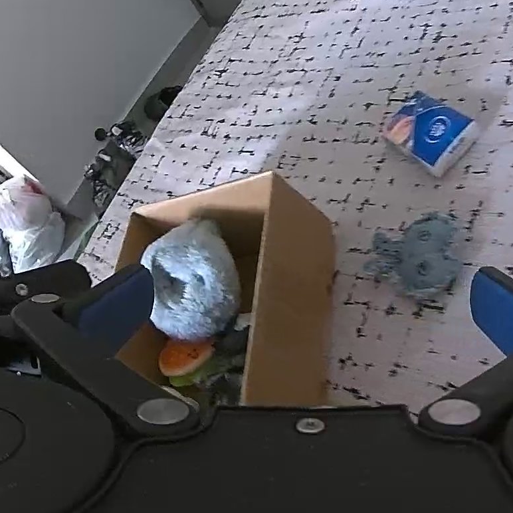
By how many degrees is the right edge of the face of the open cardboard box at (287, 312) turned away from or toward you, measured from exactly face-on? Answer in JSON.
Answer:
{"direction": "away", "degrees": 57}
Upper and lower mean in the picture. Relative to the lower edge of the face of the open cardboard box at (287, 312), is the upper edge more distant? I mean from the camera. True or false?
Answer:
true
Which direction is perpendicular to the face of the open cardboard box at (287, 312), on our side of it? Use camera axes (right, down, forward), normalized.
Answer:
(0.80, -0.19, -0.58)
